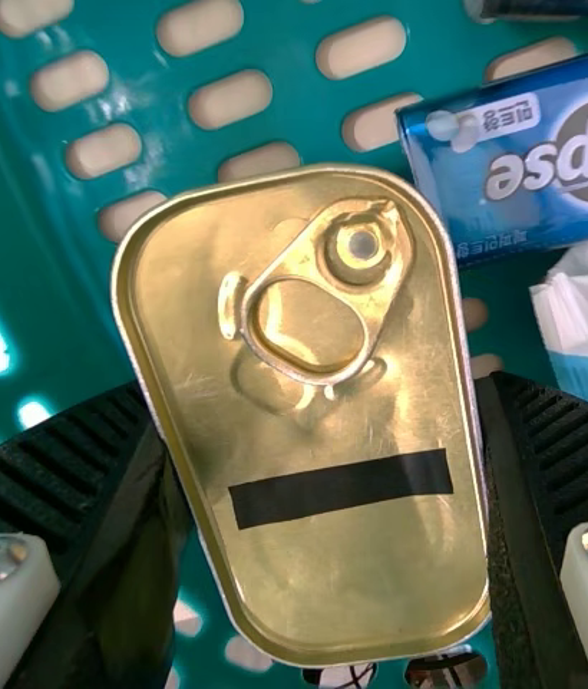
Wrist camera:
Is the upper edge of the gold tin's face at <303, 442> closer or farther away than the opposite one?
Closer.
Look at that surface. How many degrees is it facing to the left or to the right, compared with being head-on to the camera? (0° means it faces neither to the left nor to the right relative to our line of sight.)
5 degrees left.
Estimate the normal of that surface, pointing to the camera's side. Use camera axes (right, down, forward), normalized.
(-0.11, 0.22, -0.97)
